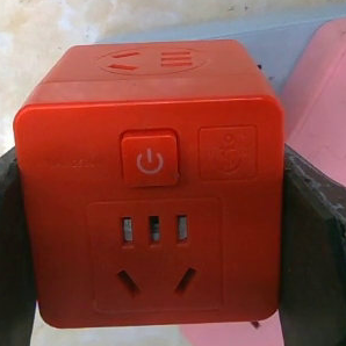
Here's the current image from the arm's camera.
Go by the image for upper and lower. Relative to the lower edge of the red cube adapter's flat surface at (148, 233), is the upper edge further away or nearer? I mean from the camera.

nearer

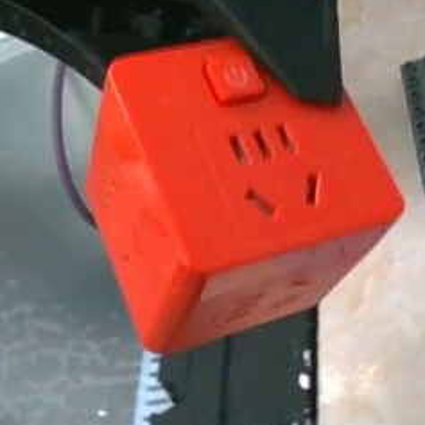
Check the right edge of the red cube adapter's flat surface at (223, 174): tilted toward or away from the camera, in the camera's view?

away from the camera

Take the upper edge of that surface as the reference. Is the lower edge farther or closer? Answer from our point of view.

closer

